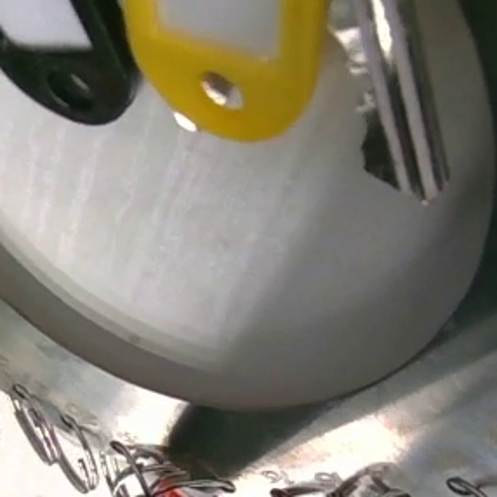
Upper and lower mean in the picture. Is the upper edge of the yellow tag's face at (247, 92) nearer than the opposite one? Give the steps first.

Normal (right, down, forward): [-0.34, 0.67, -0.66]
Result: Yes.

